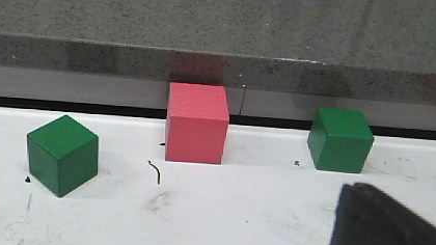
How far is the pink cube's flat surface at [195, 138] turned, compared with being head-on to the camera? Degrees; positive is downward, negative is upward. 42
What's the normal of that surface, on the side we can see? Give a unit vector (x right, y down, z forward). [0.06, 0.64, -0.77]
